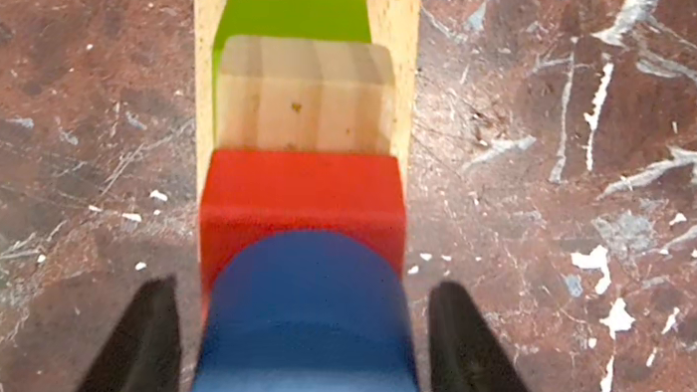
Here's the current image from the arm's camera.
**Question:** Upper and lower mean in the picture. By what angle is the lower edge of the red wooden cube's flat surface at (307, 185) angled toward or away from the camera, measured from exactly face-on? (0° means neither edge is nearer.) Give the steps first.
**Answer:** Normal (right, down, forward): [0.09, -0.67, -0.73]
Result: 43 degrees toward the camera

